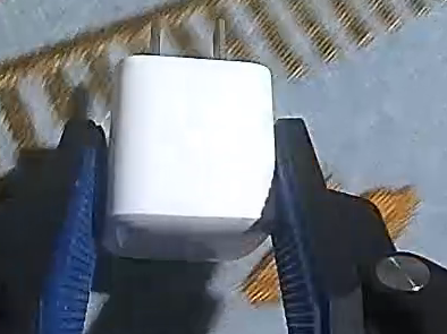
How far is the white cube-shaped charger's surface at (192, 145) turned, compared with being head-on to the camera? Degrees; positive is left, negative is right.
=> -9
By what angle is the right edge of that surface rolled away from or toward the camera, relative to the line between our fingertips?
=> 7 deg away
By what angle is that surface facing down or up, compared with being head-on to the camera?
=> 20 deg up
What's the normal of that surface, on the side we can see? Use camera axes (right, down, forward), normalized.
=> [0.19, -0.30, -0.93]
